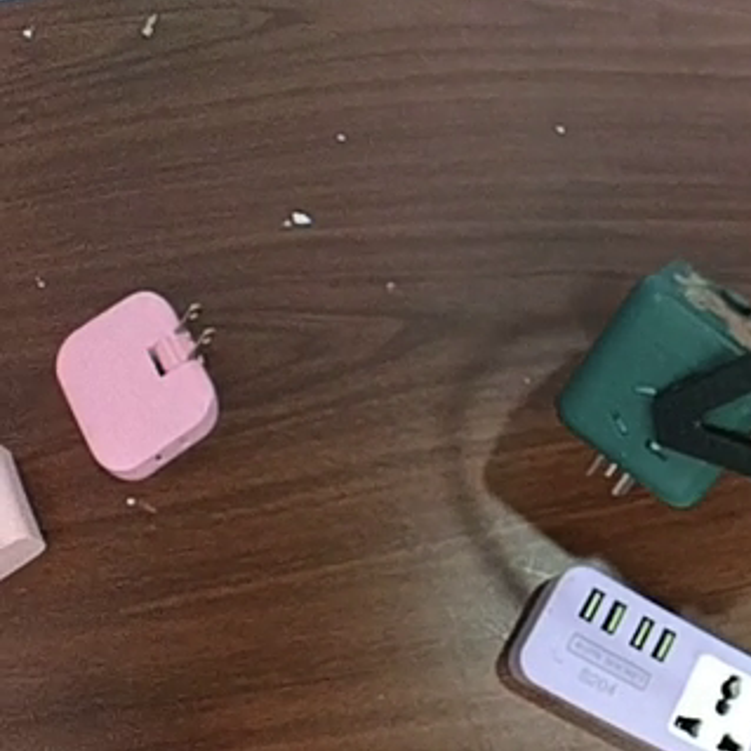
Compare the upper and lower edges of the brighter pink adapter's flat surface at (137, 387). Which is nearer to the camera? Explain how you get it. Normal (right, down, forward): (0.00, -0.35, -0.94)
Result: The lower edge
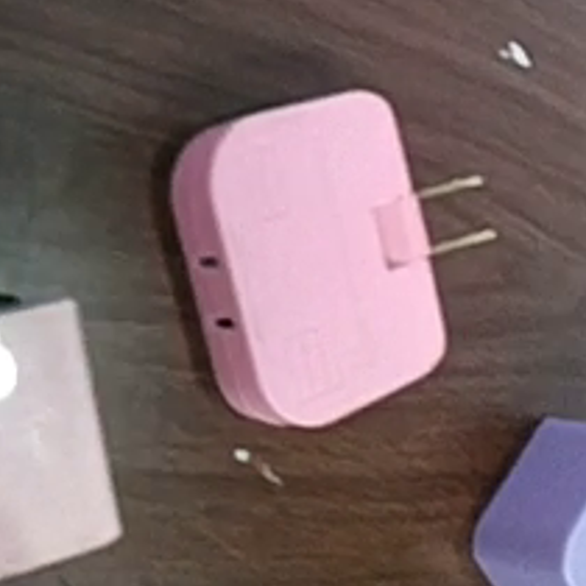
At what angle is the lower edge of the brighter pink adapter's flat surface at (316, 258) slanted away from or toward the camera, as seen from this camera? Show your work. Normal (right, down, forward): (0.62, -0.02, -0.79)
Result: 4 degrees toward the camera
